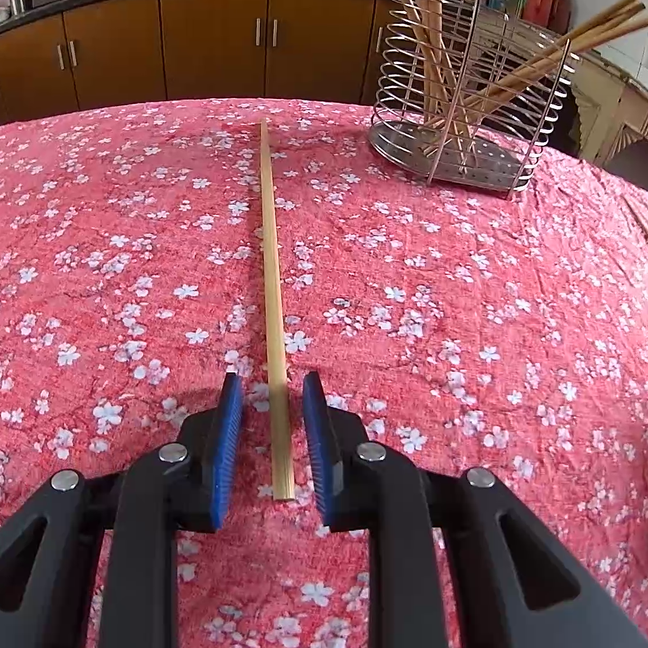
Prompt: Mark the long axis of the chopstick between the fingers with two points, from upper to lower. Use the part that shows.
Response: x=263, y=120 and x=283, y=501

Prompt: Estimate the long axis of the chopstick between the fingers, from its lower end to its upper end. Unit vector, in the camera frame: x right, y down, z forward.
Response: x=-0.13, y=-0.83, z=0.55

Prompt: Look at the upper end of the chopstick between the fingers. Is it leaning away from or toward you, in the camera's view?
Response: away

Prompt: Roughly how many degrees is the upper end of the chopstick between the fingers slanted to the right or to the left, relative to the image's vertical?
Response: 3° left

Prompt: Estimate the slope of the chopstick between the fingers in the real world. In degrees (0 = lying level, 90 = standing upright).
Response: 0°

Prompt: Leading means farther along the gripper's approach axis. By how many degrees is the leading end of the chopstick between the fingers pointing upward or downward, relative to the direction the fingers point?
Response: 36° up

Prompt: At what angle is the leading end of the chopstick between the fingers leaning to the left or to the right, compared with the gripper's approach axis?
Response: 3° left

